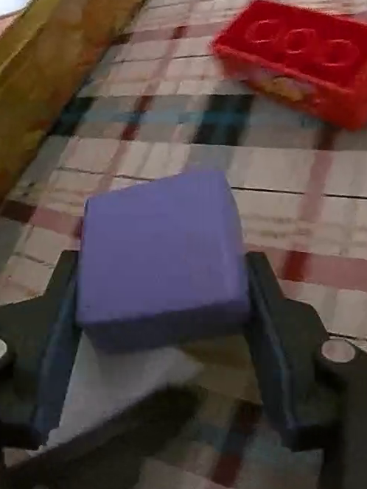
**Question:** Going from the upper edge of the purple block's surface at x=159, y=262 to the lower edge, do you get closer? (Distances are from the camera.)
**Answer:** Yes.

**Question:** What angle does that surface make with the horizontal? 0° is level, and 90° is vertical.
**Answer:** 10°.

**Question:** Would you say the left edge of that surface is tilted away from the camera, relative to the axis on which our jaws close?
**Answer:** Yes.

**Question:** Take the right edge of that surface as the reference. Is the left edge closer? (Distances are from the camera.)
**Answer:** No.

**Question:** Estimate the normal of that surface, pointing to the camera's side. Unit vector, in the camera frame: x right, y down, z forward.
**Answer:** [-0.25, -0.50, -0.83]

